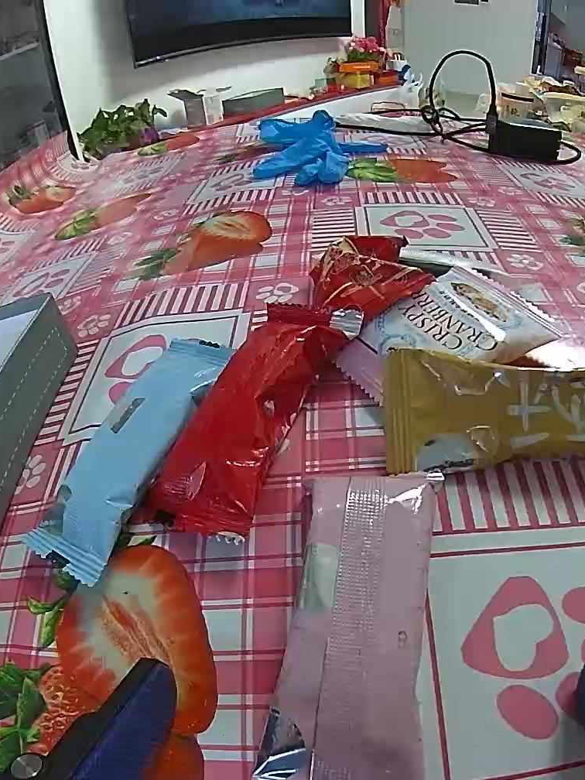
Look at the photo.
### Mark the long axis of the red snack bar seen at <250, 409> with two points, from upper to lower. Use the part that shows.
<325, 290> and <183, 532>

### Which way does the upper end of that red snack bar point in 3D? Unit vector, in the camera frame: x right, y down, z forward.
[0.41, -0.74, 0.52]

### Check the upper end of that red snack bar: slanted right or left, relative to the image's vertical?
Right

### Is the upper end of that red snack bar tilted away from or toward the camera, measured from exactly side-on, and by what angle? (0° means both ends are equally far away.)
Away by 30°

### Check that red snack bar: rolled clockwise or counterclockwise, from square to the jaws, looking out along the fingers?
Clockwise

